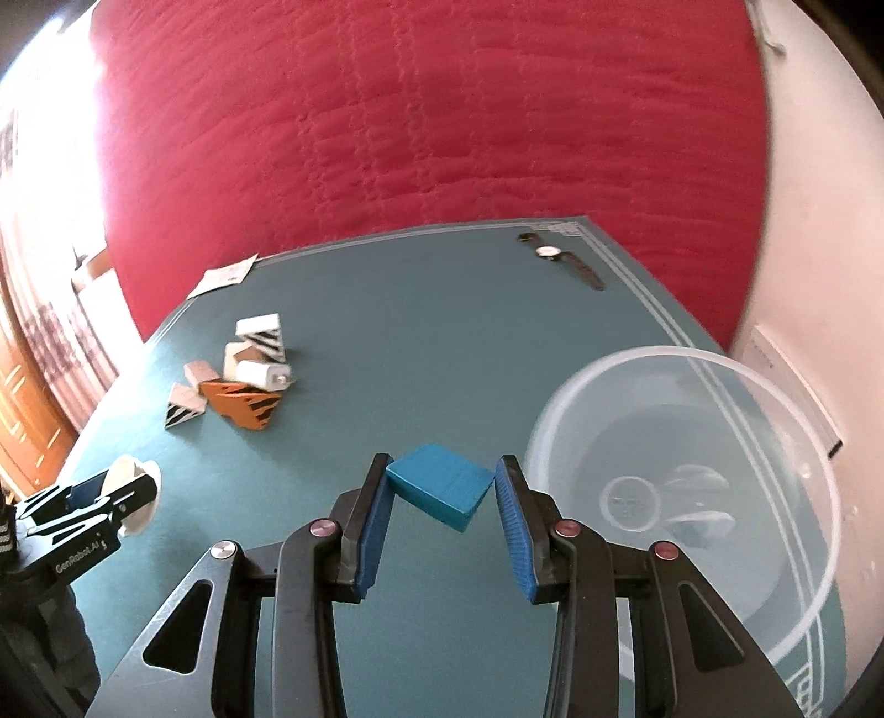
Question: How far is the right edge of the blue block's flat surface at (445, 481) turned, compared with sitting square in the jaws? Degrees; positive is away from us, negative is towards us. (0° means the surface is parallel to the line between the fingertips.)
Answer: 3

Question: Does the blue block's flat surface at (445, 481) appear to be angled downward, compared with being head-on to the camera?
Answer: No

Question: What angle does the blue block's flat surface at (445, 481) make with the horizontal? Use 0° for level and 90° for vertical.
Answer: 14 deg

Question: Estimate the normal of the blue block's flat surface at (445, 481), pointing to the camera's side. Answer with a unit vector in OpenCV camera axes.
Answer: (0.05, -0.86, -0.51)

